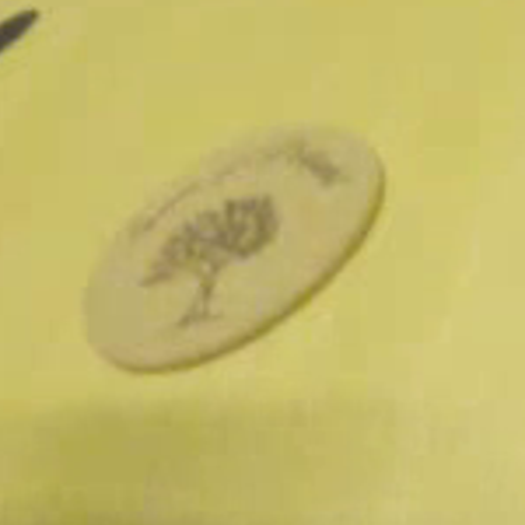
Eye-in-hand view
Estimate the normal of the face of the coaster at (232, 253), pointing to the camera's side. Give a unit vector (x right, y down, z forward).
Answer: [-0.50, -0.67, -0.54]
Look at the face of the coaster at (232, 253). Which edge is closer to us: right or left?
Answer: right
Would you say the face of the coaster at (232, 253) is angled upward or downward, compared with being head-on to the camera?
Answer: up
